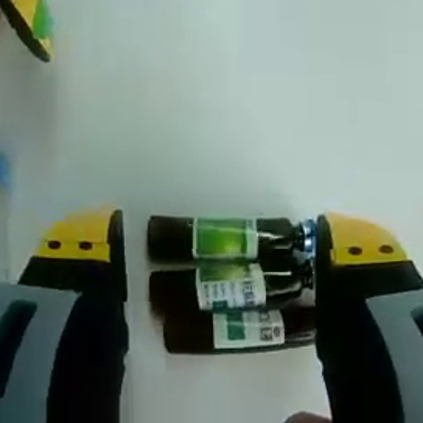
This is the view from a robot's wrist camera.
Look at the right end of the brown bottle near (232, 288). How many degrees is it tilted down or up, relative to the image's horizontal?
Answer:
4 degrees up
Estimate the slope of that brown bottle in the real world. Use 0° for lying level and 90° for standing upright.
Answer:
2 degrees
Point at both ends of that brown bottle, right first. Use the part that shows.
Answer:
(314, 277) and (150, 290)
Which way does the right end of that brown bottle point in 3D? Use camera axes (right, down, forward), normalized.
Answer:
x=1.00, y=-0.07, z=-0.03
